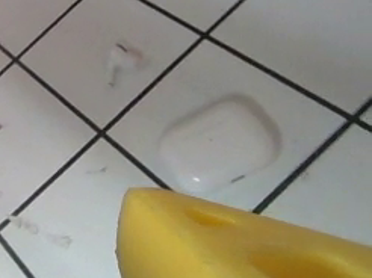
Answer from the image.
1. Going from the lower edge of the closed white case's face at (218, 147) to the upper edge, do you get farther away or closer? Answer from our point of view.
Farther away
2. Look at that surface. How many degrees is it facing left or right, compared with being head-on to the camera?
Left by 8°
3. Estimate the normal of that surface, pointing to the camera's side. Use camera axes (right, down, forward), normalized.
x=-0.16, y=-0.41, z=-0.90
